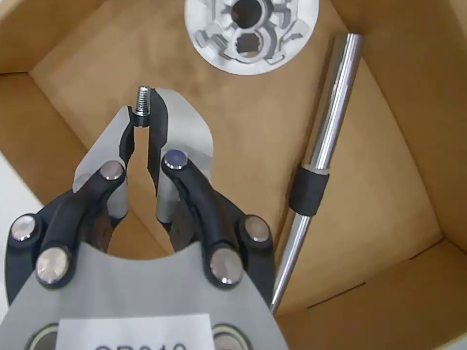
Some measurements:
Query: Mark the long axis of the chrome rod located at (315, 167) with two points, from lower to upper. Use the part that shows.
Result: (270, 310) and (350, 32)
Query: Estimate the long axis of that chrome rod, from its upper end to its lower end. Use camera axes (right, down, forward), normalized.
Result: x=-0.23, y=0.87, z=0.43
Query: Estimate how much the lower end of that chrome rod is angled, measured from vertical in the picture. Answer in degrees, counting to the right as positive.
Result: -16
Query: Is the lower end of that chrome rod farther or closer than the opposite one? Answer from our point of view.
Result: Farther
